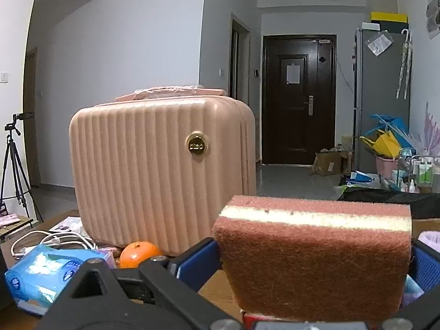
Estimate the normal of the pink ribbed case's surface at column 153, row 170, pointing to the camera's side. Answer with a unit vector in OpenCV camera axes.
[-0.33, 0.19, -0.93]
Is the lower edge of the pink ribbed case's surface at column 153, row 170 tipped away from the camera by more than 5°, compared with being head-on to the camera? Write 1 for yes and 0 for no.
1
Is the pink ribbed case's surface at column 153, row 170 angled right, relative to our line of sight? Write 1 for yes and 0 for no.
0
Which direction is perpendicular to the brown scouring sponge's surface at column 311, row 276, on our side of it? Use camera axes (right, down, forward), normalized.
[-0.47, 0.35, -0.81]
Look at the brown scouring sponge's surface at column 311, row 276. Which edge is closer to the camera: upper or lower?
the upper edge
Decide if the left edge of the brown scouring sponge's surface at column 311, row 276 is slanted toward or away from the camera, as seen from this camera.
away from the camera
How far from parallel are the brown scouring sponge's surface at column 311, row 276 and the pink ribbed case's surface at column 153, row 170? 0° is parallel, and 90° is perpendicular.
14°
